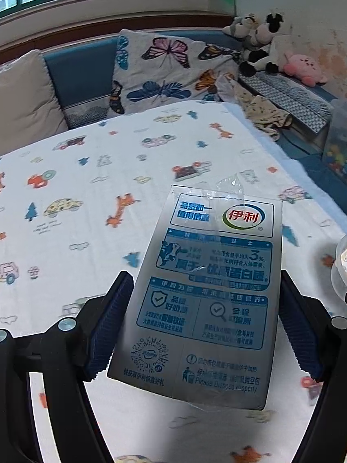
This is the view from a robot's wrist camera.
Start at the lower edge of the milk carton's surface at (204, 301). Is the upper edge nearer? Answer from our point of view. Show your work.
Normal (right, down, forward): x=-0.08, y=-0.56, z=-0.82
Result: no
